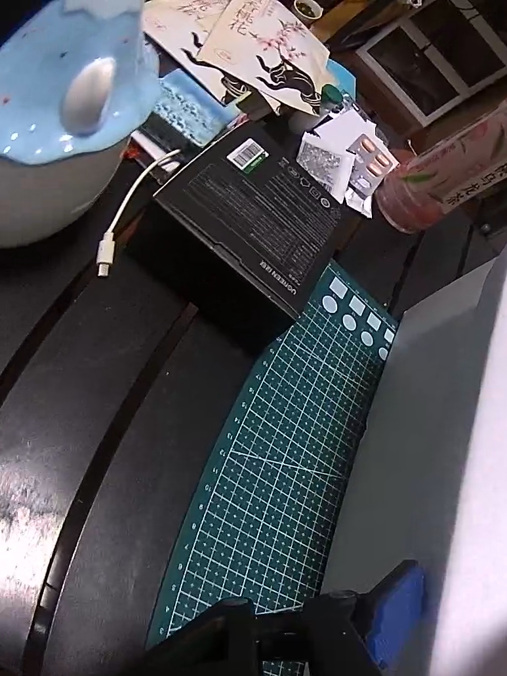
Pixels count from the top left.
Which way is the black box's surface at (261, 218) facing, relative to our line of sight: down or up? Up.
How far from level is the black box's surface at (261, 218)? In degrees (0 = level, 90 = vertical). 2°.
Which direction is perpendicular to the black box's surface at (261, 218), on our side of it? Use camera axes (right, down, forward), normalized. (0.49, -0.43, -0.76)
